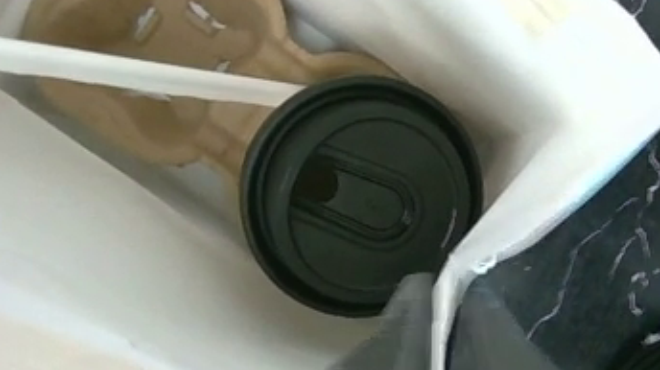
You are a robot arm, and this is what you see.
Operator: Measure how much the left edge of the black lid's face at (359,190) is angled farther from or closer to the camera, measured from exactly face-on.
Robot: 3° farther from the camera
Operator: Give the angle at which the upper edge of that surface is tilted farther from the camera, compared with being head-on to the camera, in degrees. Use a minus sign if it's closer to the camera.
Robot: -3
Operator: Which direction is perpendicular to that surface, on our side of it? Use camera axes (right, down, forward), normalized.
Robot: x=-0.08, y=0.05, z=-1.00
